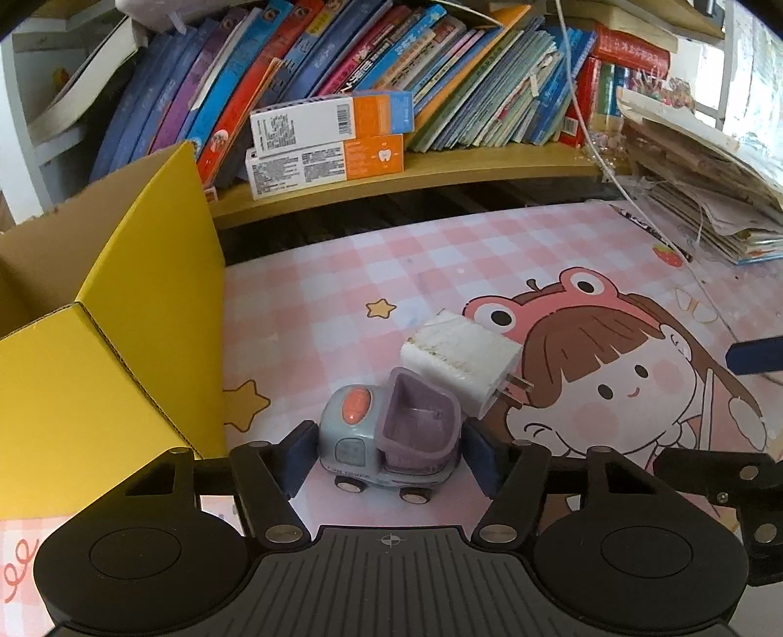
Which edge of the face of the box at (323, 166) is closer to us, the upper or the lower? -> upper
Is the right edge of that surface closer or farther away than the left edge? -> farther away
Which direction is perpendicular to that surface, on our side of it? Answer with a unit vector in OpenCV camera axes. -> (0.32, 0.61, -0.72)
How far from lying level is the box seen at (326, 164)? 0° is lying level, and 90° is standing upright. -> 1°
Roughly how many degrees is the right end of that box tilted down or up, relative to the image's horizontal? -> up by 12°
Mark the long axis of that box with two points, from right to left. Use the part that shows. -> (404, 151) and (249, 183)
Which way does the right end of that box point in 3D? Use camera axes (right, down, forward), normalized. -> (0.94, -0.26, 0.20)
